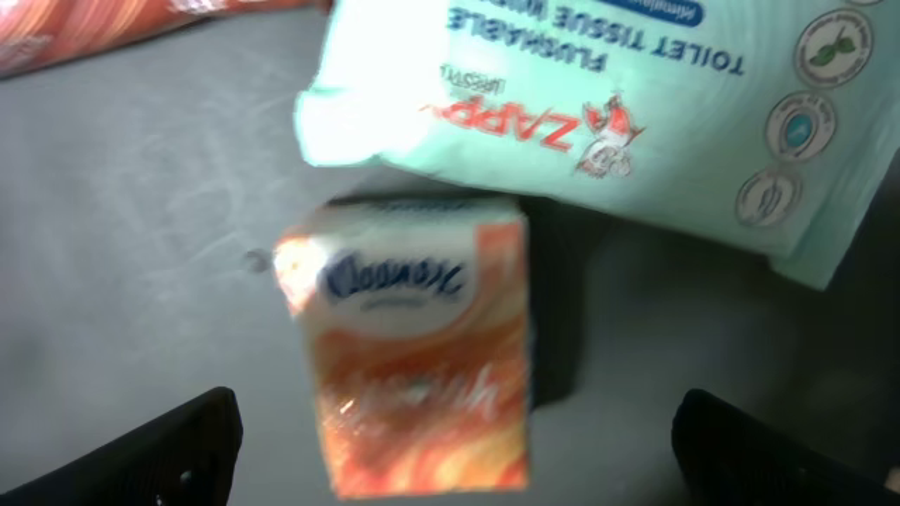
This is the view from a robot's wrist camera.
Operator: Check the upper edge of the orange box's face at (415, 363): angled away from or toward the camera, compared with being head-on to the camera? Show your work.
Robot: Normal (right, down, forward): x=0.01, y=0.24, z=-0.97
Result: toward
